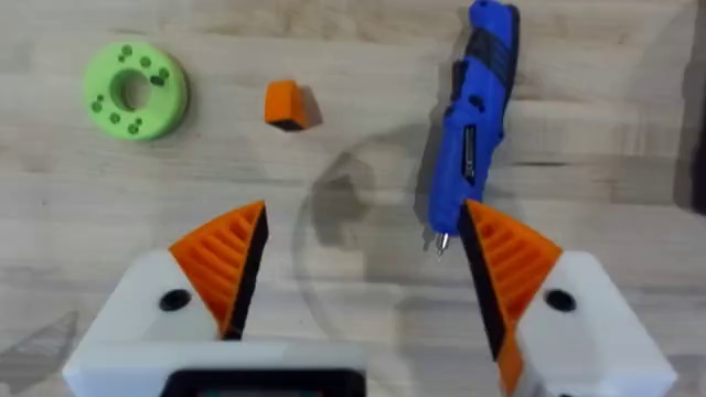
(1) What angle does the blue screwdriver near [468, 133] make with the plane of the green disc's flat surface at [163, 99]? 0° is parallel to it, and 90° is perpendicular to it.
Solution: 3°
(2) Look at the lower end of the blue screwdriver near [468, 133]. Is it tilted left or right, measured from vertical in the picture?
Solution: Left
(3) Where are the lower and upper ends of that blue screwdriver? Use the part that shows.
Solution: [435, 249] and [506, 2]
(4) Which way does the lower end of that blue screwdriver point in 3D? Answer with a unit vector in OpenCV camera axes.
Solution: x=-0.27, y=0.96, z=0.04
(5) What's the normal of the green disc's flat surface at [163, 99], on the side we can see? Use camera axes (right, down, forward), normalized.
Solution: x=-0.03, y=0.09, z=-1.00
